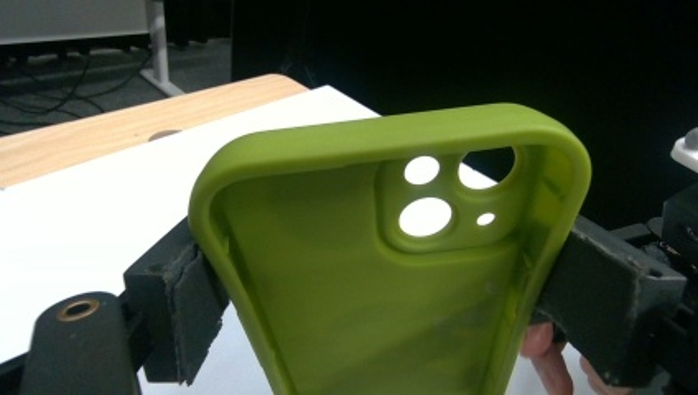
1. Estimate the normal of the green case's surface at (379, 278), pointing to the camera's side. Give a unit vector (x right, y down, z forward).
(0.10, 0.50, -0.86)
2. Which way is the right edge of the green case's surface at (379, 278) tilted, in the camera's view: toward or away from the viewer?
away from the viewer
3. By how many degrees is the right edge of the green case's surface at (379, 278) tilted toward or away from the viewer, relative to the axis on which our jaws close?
6 degrees away from the viewer
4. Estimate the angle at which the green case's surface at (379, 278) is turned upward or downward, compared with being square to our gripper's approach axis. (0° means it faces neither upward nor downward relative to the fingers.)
13 degrees downward
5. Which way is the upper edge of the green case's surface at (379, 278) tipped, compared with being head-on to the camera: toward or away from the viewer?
toward the viewer
